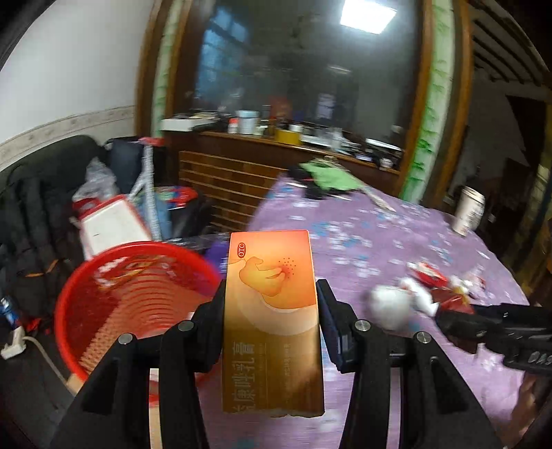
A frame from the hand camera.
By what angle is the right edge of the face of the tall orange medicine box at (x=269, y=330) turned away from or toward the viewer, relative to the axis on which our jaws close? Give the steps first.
Normal (right, down, forward): [0.01, -0.63, -0.77]
Line between the fingertips: [1.00, 0.01, 0.02]
Result: 1 degree toward
